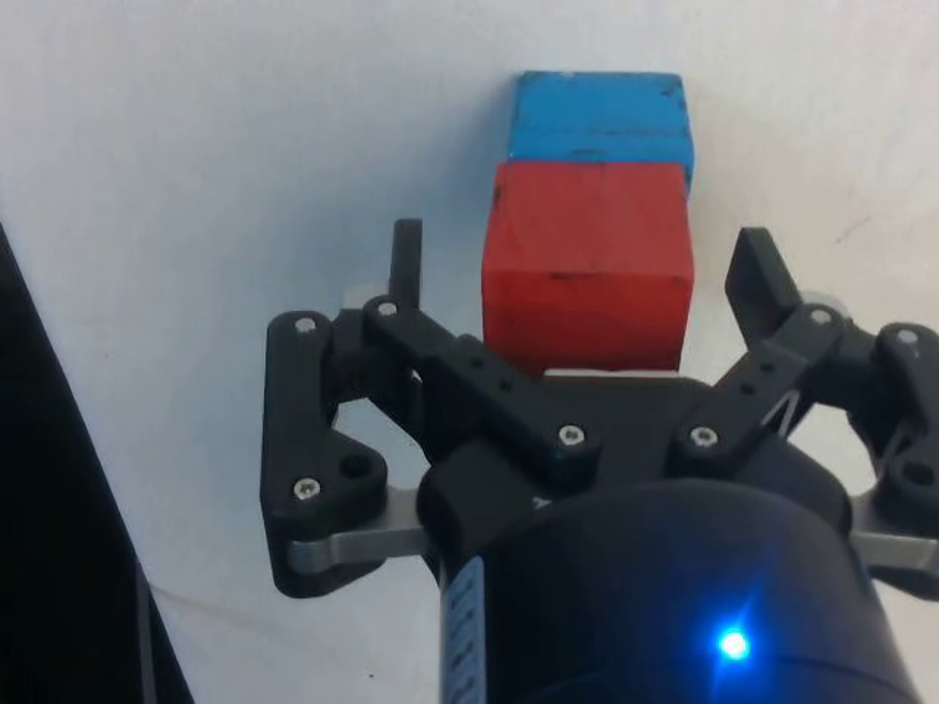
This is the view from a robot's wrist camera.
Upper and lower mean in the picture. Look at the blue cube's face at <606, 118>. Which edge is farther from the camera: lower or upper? Upper.
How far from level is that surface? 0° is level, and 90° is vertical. 89 degrees.
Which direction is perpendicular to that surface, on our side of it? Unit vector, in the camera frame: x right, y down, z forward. (-0.03, -0.73, -0.68)
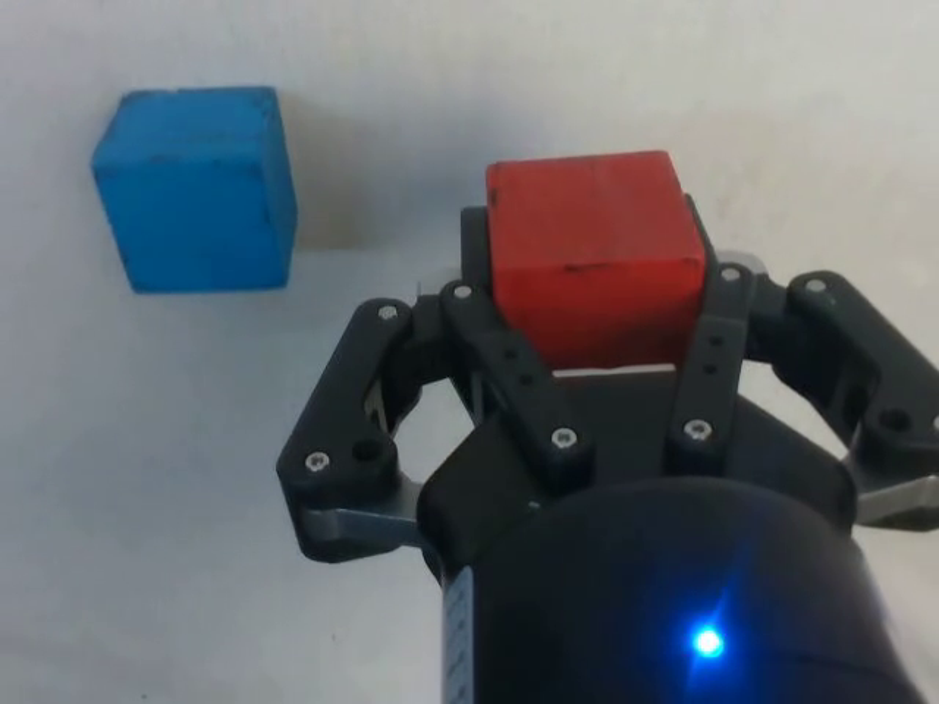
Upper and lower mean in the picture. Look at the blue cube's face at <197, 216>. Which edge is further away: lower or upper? Lower.
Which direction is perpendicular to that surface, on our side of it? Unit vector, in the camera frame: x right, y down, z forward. (0.08, 0.64, -0.77)
